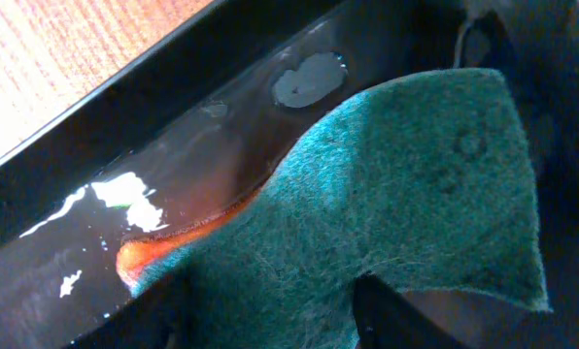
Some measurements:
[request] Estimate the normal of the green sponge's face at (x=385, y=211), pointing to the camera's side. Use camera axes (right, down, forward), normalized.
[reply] [0.10, 0.05, -0.99]
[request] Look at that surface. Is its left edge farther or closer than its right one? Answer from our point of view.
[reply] Closer
